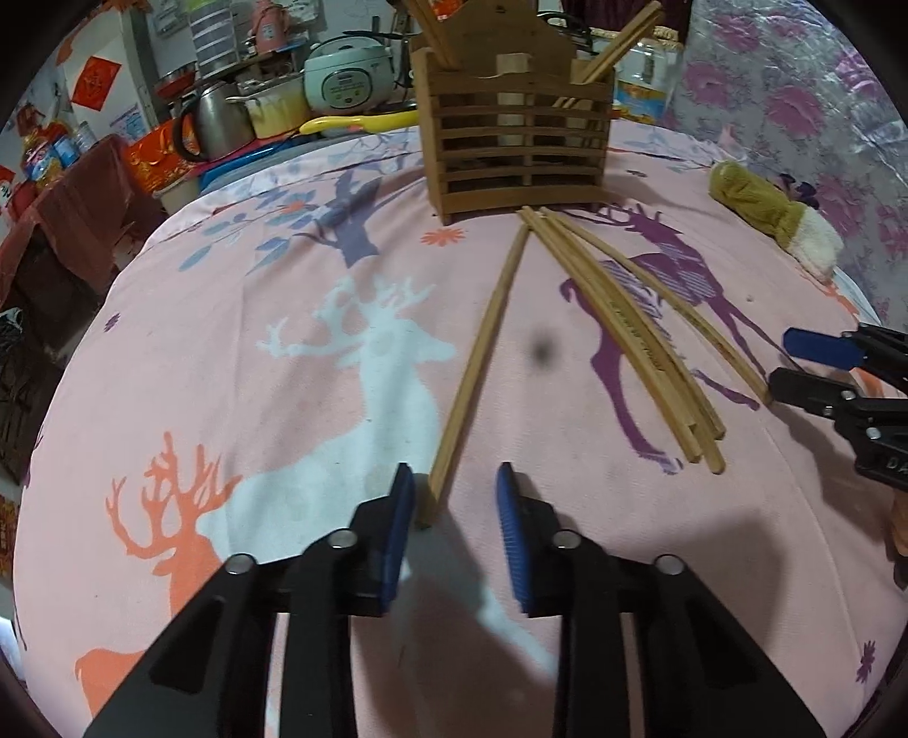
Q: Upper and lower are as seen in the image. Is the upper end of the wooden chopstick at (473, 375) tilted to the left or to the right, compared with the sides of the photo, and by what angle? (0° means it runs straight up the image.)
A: 18 deg right
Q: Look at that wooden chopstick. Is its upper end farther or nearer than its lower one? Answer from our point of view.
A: farther
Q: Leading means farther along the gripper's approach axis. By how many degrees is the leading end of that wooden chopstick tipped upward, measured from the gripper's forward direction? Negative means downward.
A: 40
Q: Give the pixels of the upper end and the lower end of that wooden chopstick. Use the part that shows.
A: (523, 224) and (422, 526)
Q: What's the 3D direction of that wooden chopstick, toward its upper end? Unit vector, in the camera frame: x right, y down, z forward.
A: [0.29, -0.76, 0.58]
